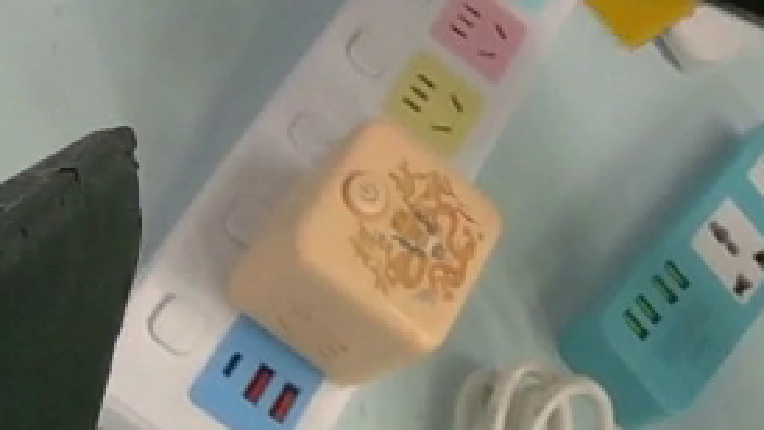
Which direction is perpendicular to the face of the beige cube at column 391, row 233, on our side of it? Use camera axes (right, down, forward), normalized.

(0.43, -0.29, -0.85)

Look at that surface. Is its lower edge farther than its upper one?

No

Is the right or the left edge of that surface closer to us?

The left edge

